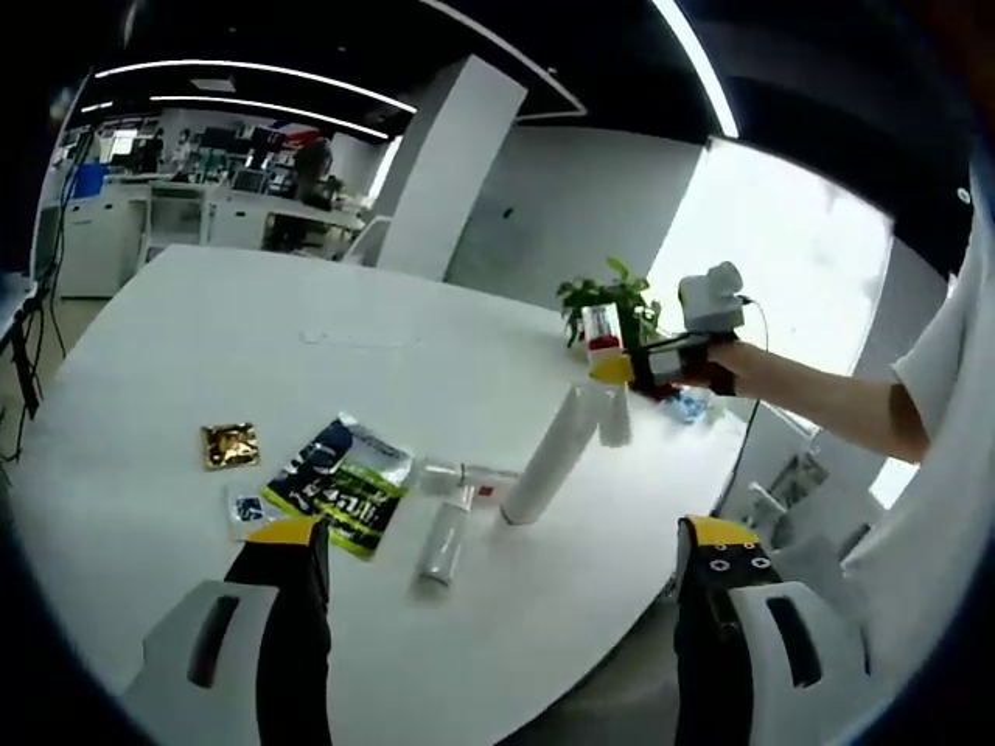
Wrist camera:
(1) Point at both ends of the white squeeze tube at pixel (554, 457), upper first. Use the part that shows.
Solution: (594, 388) and (511, 524)
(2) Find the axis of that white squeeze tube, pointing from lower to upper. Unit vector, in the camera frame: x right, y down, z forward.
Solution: [0.37, -0.85, -0.37]
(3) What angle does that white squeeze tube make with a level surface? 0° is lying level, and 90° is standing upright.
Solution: 89°.
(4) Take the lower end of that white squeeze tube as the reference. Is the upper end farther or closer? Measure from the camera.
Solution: Closer.
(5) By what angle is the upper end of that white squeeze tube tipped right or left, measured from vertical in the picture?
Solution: Right by 31°.
